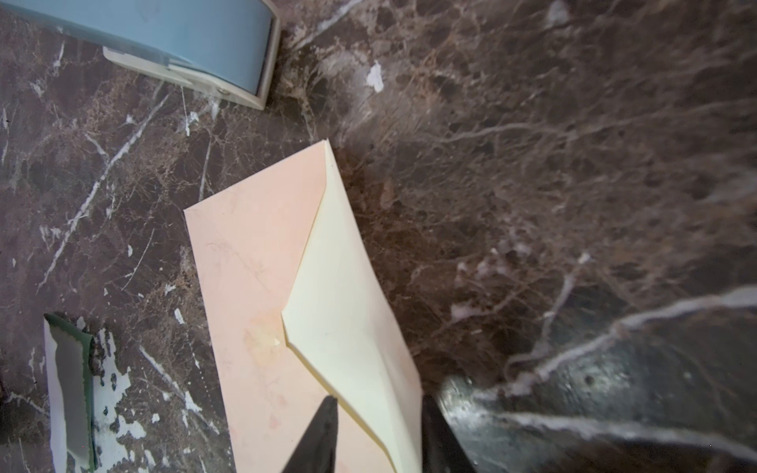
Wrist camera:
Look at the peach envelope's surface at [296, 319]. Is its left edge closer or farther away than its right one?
Farther away.
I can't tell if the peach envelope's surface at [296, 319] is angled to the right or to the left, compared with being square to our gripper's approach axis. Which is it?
Left.
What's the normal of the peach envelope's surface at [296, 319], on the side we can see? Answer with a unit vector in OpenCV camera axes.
x=-0.40, y=0.06, z=-0.92
